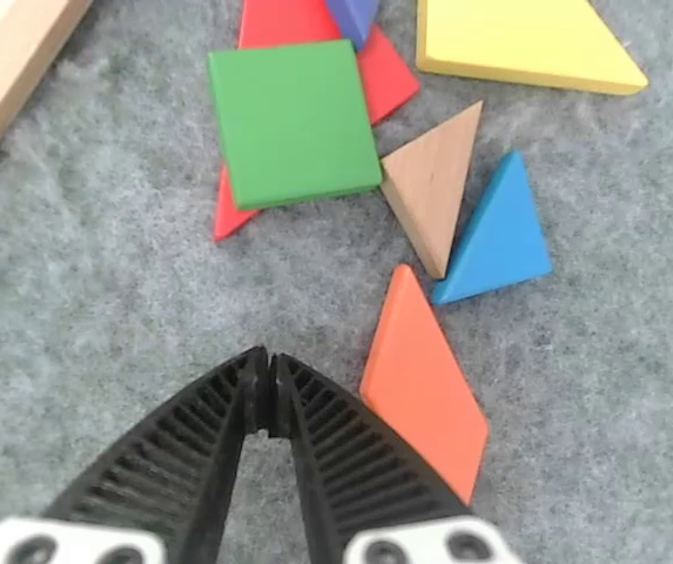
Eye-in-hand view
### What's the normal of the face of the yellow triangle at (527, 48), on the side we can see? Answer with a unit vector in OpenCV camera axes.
[0.24, -0.04, -0.97]

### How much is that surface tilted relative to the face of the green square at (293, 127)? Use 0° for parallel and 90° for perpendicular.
2 degrees

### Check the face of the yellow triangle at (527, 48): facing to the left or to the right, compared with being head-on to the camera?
right

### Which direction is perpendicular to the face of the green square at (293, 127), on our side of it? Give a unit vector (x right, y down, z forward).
[0.27, -0.06, -0.96]

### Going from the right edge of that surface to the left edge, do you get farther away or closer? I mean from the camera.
closer

